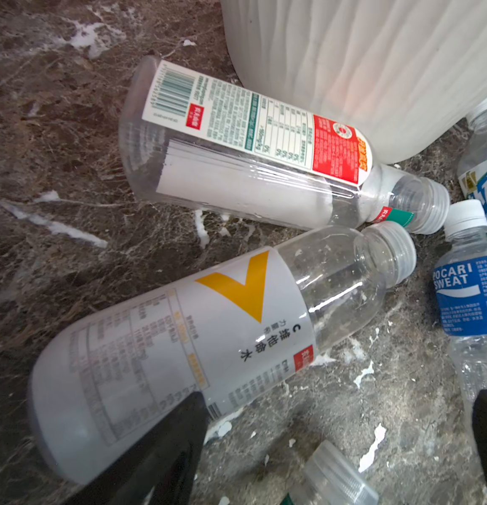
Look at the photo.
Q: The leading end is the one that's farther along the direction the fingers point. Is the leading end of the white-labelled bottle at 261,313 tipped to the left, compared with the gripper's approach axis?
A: no
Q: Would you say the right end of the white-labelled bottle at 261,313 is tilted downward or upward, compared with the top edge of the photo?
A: upward
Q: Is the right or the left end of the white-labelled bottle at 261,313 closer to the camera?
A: the left end
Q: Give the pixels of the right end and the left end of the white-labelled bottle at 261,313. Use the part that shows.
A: 411,239 and 30,424
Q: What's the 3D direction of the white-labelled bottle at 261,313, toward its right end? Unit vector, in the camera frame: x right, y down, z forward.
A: (0.91, -0.32, 0.25)
